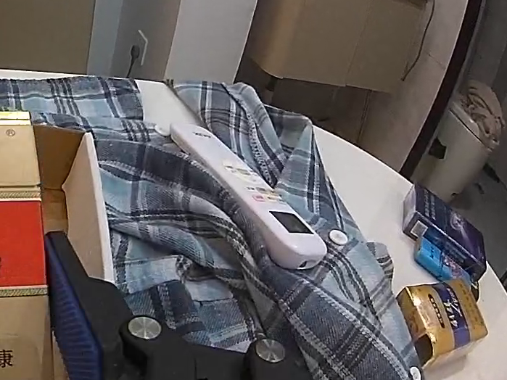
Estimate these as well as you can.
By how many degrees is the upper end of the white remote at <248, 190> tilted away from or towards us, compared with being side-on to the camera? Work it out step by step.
Ends: upper <176, 116>; lower <313, 269>
Axis, lower to upper (right, down, forward): (-0.55, -0.54, 0.64)
Result: away by 43°
